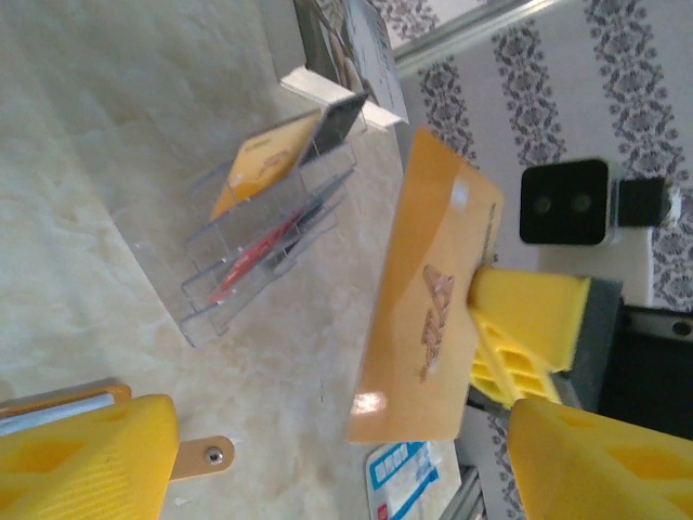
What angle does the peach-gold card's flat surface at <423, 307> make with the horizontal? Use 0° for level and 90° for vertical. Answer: 22 degrees.
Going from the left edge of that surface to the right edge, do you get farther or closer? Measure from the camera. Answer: Farther.
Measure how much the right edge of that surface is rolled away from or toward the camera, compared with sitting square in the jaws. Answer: 42 degrees away.
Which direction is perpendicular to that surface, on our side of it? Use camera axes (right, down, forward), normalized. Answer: [0.68, 0.05, -0.73]
